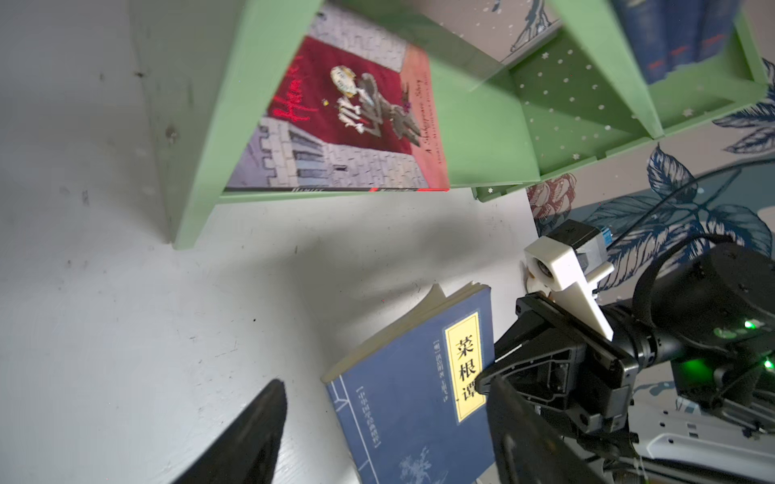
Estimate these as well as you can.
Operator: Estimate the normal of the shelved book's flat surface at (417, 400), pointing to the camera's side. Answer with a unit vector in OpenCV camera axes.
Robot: [0.49, 0.19, -0.85]
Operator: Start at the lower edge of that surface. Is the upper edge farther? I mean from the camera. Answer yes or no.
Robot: No
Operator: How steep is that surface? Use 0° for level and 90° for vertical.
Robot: 26°
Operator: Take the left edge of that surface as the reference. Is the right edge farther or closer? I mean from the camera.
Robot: Farther
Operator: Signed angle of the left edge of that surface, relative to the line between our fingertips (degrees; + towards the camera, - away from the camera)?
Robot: 28
